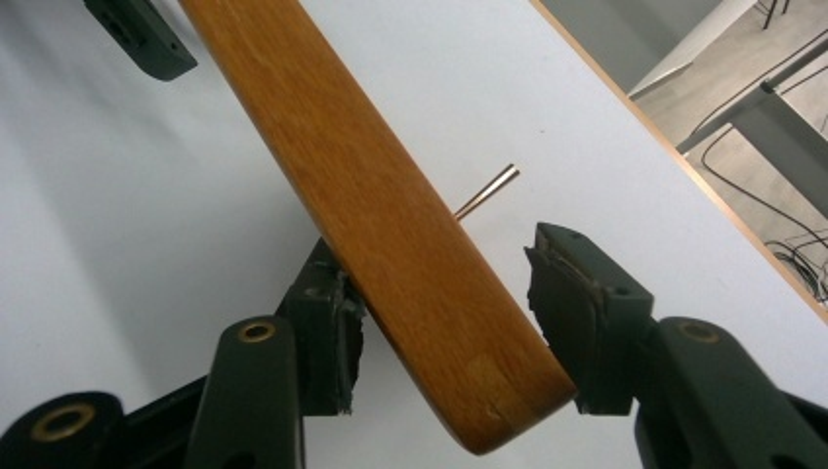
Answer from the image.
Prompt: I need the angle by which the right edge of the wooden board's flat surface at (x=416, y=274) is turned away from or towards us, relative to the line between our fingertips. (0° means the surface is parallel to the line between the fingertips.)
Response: 0 degrees

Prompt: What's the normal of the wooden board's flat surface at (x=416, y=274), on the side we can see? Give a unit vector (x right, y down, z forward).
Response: [0.01, -0.23, -0.97]

